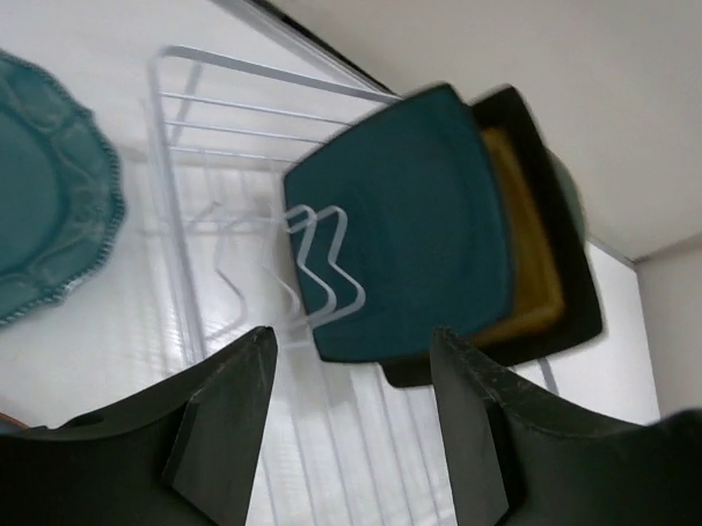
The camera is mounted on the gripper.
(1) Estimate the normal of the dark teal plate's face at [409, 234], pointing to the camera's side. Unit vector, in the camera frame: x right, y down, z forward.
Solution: [-0.60, -0.03, -0.80]
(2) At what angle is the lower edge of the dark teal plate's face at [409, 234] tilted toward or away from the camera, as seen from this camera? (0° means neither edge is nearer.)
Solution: 6° toward
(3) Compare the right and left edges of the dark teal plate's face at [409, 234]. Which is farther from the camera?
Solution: left
